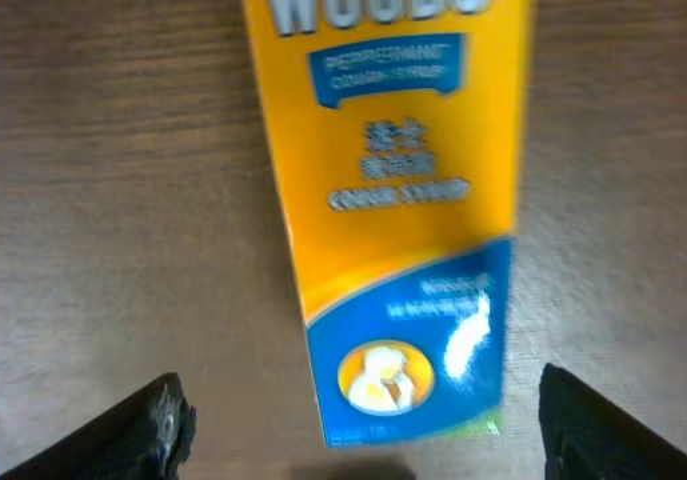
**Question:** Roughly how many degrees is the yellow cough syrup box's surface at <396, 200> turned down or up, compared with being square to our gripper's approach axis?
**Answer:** 1 degree down

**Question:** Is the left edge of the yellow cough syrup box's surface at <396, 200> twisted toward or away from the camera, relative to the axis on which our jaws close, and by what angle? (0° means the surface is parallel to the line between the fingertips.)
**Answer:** 0 degrees

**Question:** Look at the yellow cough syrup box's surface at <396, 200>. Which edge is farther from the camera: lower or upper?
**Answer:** Lower

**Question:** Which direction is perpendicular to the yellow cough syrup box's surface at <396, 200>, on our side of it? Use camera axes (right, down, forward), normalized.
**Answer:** (-0.01, 0.43, -0.90)

